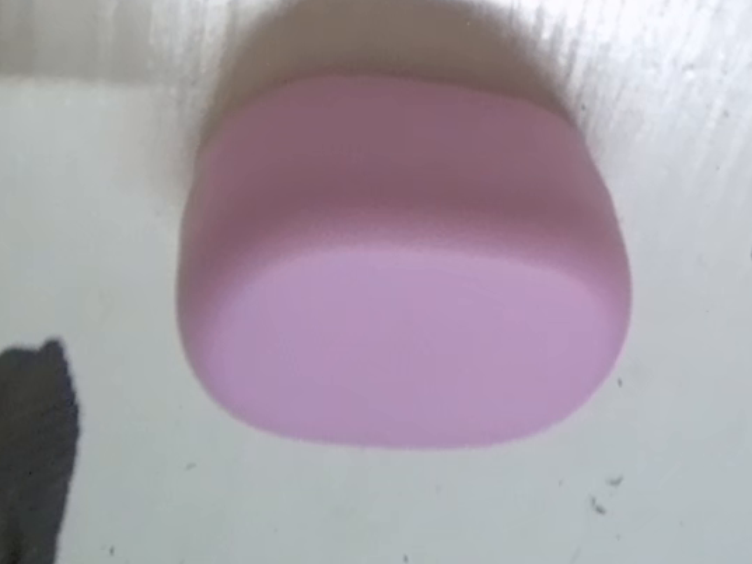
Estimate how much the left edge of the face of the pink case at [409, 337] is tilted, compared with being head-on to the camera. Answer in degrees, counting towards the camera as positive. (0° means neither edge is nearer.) 6
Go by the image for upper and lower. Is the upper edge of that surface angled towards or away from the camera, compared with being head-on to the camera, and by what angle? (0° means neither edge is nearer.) towards the camera by 48 degrees
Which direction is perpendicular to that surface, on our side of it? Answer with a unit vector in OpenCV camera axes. x=0.04, y=0.70, z=-0.71
